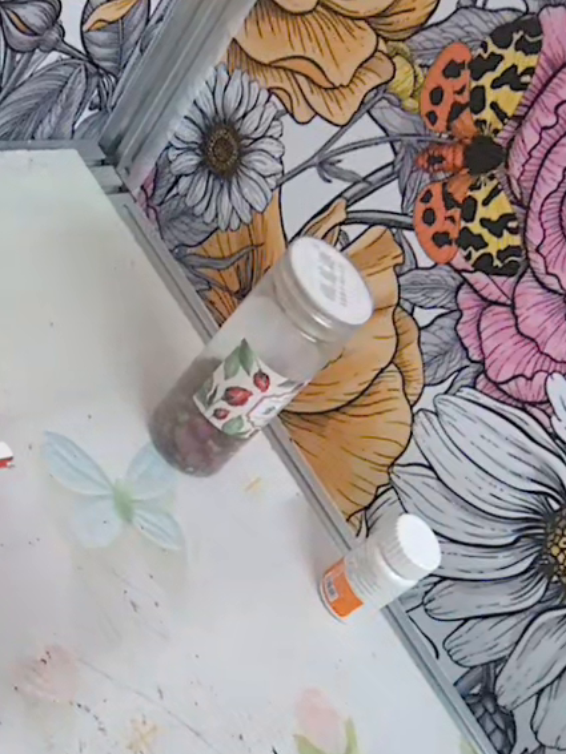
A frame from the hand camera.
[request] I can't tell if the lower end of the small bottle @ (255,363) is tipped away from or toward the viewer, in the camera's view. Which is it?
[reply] away
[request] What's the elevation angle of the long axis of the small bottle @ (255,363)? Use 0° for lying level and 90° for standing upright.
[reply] 87 degrees
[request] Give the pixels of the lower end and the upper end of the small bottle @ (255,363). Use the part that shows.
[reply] (167,460) and (348,260)
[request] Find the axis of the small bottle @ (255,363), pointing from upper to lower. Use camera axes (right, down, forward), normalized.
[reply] (-0.62, 0.61, 0.50)
